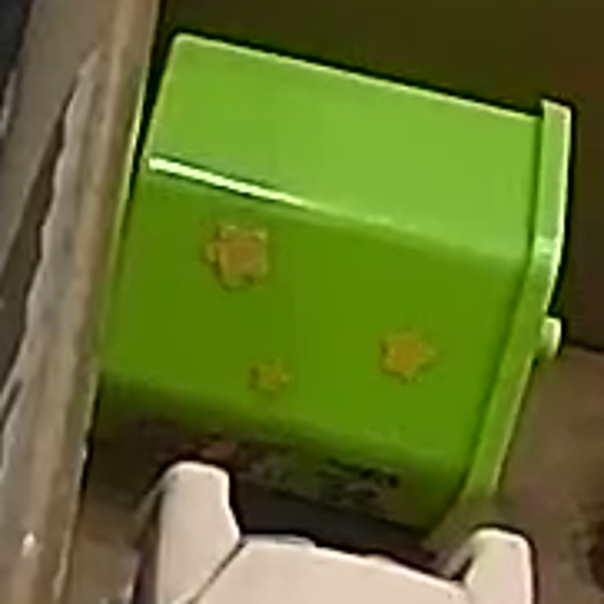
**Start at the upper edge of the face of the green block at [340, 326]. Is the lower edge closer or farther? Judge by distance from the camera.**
farther

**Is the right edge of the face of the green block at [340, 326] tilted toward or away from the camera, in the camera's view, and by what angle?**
2° toward

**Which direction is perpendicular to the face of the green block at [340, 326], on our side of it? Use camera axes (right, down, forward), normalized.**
[-0.06, 0.20, -0.98]

